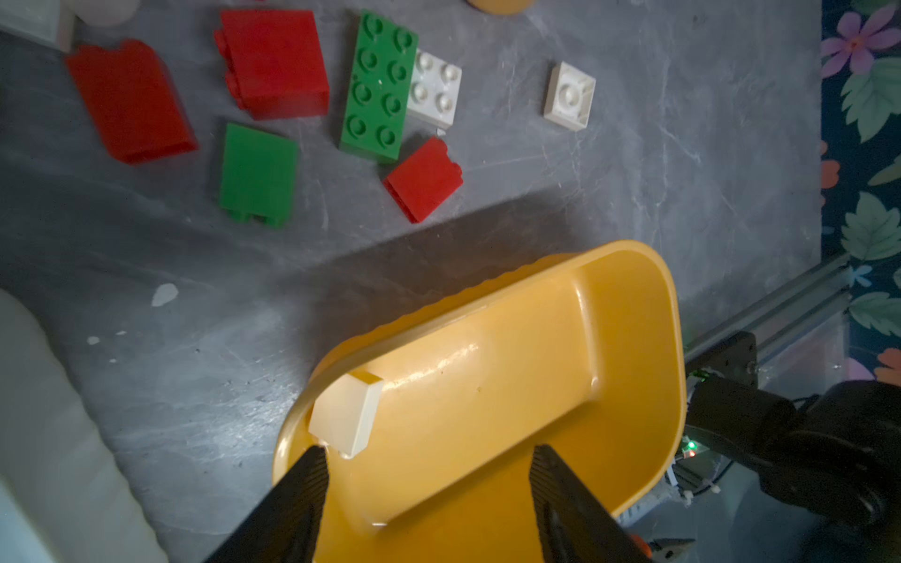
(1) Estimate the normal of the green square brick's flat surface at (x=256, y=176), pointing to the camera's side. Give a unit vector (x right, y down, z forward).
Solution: x=0.37, y=0.12, z=-0.92
